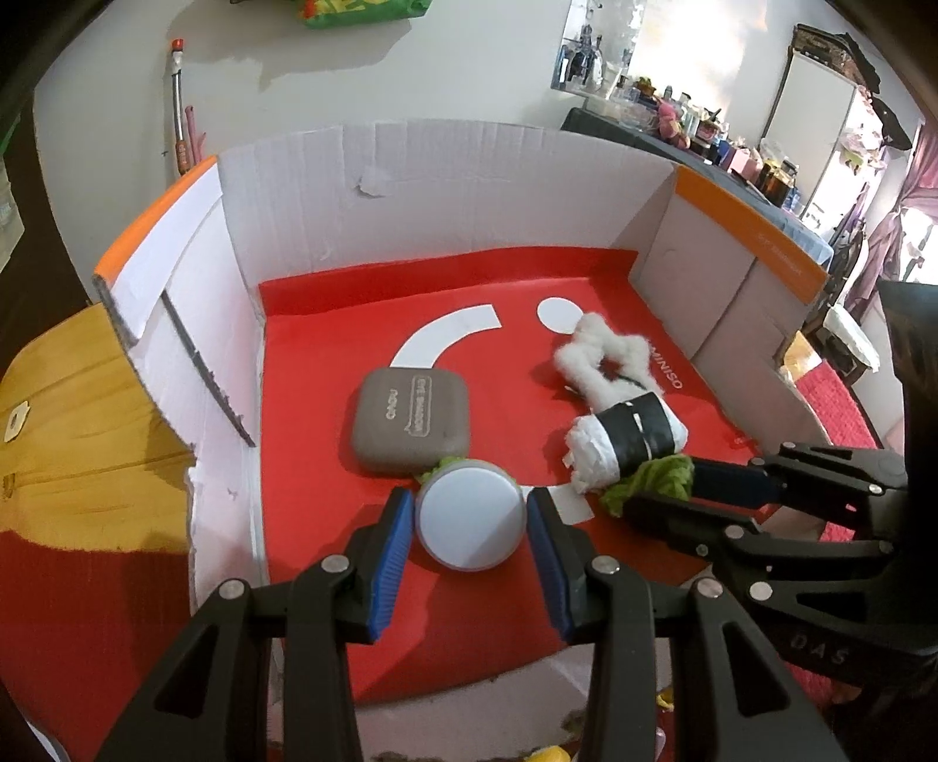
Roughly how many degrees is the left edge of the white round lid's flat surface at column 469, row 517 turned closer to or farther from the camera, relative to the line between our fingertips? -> 1° closer to the camera
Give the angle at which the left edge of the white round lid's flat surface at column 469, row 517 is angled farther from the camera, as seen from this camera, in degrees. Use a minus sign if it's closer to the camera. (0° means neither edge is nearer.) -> -2
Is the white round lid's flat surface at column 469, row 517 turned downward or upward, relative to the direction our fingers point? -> upward
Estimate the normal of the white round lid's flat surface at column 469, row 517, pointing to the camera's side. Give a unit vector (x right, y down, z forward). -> [0.04, -0.19, -0.98]
